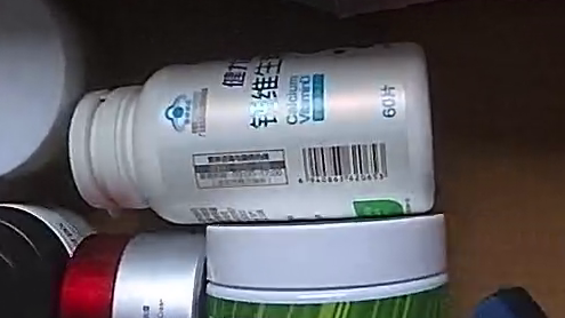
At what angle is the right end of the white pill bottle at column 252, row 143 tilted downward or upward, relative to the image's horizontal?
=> 6 degrees up
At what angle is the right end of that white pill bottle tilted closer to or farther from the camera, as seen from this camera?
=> 19 degrees closer
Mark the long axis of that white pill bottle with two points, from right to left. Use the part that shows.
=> column 432, row 124 and column 70, row 160
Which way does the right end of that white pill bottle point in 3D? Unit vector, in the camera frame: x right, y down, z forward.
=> [0.96, -0.09, -0.26]
